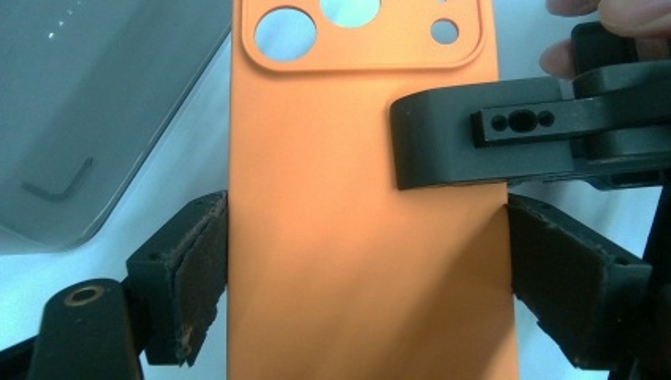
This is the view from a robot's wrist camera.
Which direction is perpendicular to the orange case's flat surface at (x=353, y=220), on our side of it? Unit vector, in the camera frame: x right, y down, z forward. x=0.00, y=-0.06, z=-1.00
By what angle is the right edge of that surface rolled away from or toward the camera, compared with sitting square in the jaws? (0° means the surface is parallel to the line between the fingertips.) 0 degrees
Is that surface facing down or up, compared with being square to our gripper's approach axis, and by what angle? up by 21 degrees
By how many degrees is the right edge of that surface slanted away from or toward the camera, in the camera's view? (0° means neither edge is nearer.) away from the camera by 3 degrees
